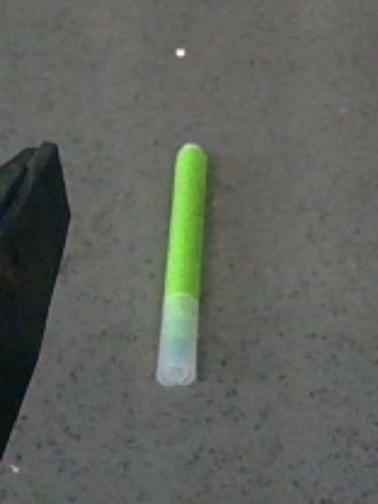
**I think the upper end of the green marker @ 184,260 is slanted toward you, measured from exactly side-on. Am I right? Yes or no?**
No.

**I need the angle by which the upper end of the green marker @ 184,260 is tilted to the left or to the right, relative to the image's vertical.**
To the right by 4 degrees.

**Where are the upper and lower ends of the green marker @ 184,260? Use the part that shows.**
192,144 and 176,384

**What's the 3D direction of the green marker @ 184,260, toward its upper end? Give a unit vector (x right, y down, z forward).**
[0.03, -0.75, 0.66]

